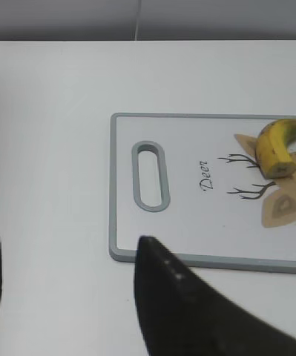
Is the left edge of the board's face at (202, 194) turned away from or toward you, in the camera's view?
toward
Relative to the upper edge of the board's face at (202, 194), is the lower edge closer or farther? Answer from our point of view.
closer
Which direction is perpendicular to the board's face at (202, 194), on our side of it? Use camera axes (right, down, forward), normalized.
(0.10, -0.64, -0.76)
